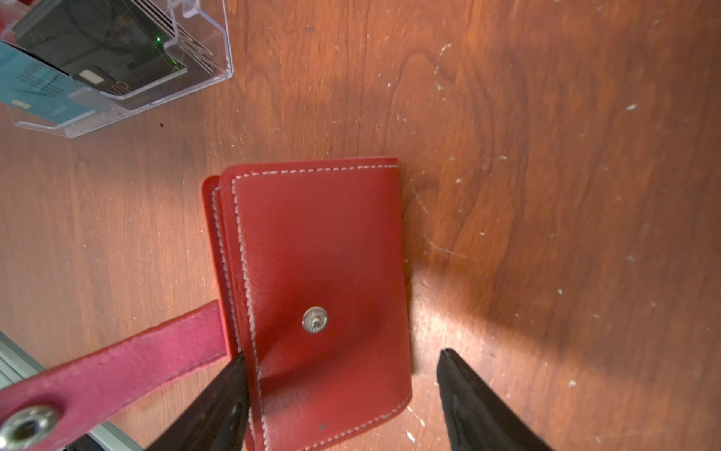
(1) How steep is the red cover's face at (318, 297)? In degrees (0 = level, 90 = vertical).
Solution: 46°
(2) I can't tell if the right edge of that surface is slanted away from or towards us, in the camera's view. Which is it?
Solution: Away
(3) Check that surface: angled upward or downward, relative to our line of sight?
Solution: Down
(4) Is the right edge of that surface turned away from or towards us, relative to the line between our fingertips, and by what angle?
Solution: 22° away
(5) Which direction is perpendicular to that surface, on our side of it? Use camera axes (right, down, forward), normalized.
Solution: x=0.43, y=0.10, z=-0.90
